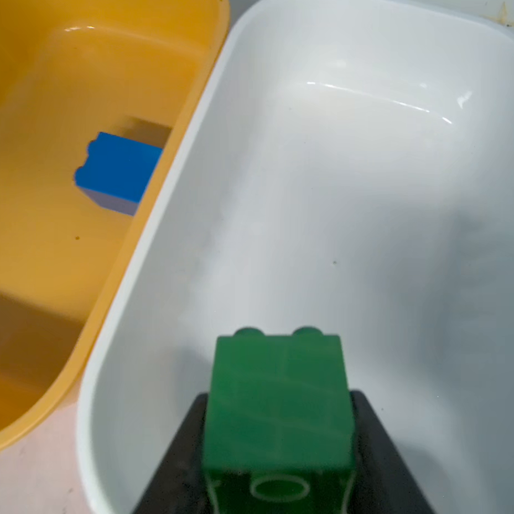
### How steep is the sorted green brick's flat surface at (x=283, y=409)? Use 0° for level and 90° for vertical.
23°

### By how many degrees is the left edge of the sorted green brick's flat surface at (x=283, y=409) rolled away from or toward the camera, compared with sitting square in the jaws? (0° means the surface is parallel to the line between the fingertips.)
0°

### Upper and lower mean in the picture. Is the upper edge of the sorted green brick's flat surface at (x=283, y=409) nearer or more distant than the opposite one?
More distant

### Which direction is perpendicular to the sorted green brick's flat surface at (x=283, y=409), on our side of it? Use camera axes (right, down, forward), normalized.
[-0.04, -0.60, -0.80]

